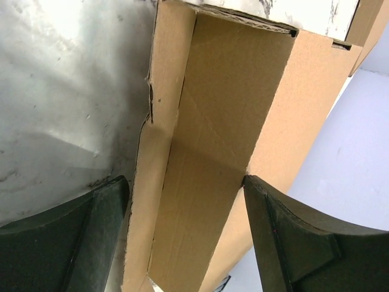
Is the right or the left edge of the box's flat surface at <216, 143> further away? left
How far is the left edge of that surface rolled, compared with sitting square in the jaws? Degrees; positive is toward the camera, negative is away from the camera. -33
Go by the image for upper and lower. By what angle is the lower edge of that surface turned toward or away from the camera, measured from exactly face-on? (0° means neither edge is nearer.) 19 degrees away
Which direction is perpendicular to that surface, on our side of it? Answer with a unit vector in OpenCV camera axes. (-0.54, 0.30, -0.79)
